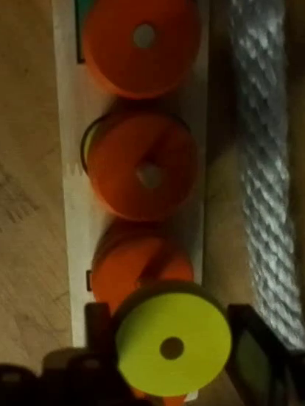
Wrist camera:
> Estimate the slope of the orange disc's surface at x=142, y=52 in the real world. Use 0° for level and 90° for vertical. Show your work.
Normal (right, down, forward): (0.20, 0.23, -0.95)
Up: (0.20, 0.22, -0.95)
Result: 1 deg
